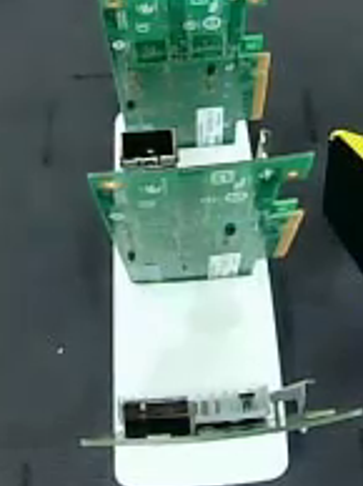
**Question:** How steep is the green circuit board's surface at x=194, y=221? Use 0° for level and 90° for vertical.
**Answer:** 90°

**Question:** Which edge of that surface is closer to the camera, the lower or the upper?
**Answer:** the upper edge

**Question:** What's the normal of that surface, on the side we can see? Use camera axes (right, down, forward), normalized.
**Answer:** [0.05, 0.94, -0.32]

